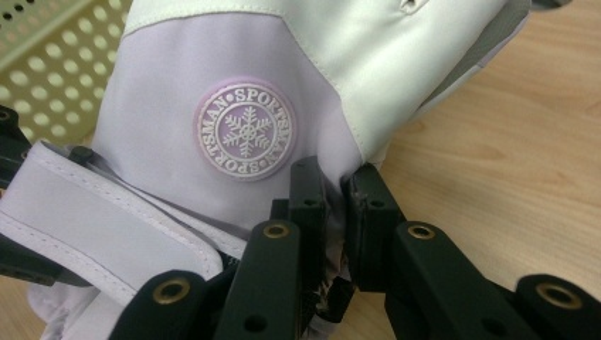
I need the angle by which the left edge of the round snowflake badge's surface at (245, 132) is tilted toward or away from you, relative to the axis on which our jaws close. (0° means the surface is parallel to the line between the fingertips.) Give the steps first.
Normal (right, down, forward): (0.13, 0.25, -0.96)
Line between the fingertips: (1.00, 0.01, 0.01)
Result: 7° toward
